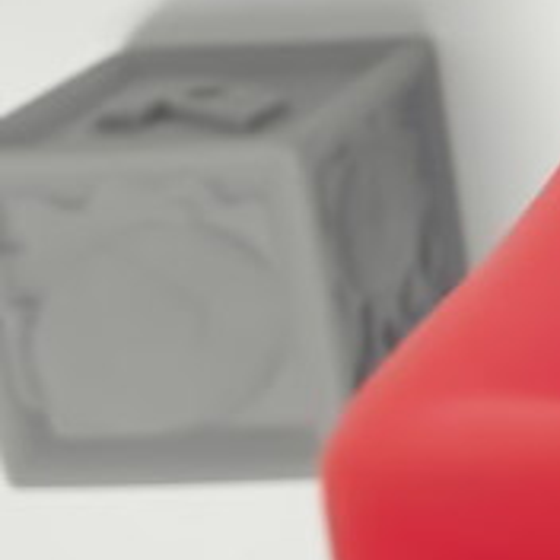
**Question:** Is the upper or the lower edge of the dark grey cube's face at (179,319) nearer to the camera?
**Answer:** Upper.

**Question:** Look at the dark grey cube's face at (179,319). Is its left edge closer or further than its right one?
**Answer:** Further.

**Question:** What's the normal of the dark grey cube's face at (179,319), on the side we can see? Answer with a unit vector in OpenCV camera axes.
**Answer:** x=-0.39, y=0.39, z=-0.83

